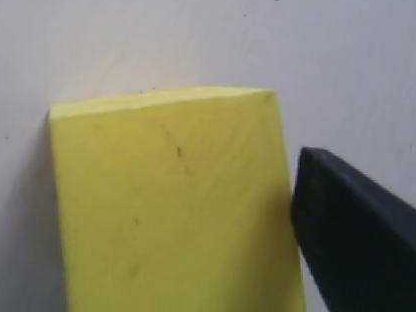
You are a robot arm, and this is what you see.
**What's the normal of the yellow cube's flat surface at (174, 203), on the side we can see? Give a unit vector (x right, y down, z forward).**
x=0.28, y=0.12, z=-0.95

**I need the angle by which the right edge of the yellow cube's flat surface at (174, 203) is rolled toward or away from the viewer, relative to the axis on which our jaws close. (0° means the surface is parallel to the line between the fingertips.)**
7 degrees away from the viewer

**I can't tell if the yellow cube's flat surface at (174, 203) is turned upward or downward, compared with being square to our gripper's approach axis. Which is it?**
upward

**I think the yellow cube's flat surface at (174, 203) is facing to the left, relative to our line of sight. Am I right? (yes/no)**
no

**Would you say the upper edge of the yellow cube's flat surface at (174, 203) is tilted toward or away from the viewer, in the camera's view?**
toward the viewer

